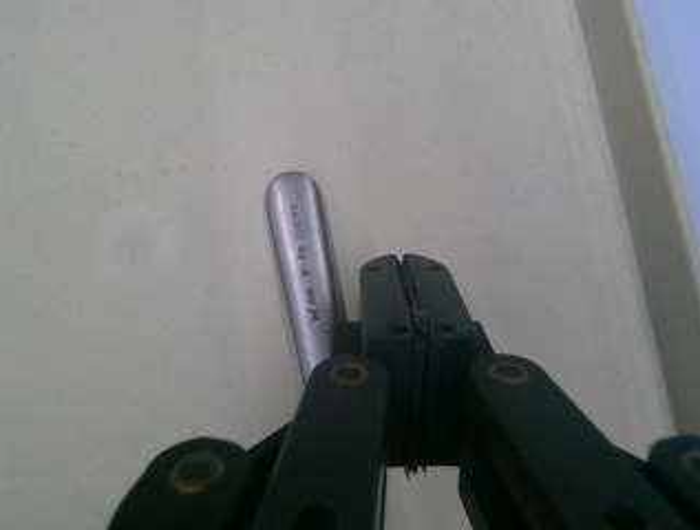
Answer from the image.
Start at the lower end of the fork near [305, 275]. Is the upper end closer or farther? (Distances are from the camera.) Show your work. Ends: upper [287, 172]; lower [323, 377]
Axis, lower to upper (right, down, forward): x=-0.18, y=-0.97, z=0.15
Result: farther
